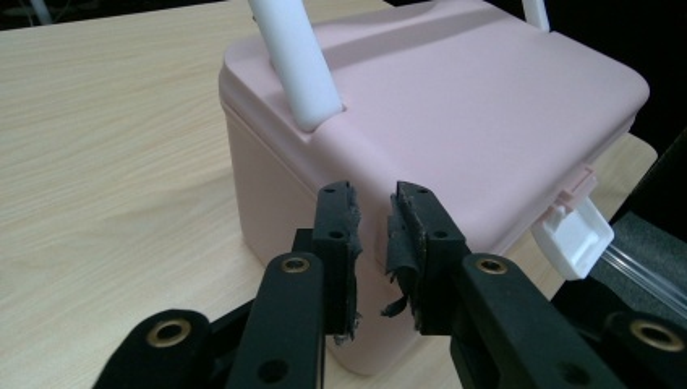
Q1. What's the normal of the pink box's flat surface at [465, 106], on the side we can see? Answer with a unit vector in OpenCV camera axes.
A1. (0.18, -0.62, -0.77)

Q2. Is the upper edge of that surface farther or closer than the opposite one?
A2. farther

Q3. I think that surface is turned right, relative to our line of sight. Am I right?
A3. yep

